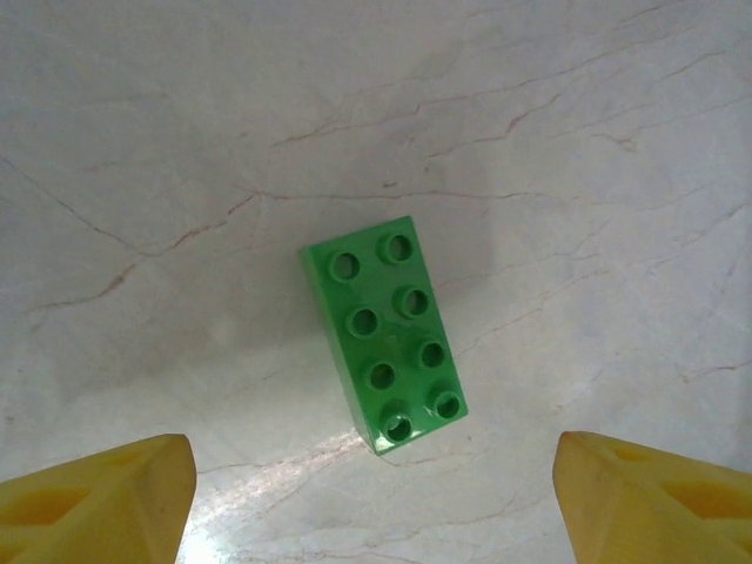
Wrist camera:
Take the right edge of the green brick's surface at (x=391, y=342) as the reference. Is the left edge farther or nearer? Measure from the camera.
nearer
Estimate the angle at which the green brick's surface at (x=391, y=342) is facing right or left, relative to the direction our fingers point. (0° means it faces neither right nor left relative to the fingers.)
right by 21 degrees
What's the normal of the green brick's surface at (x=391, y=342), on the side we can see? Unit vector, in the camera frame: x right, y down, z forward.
[0.34, 0.01, -0.94]
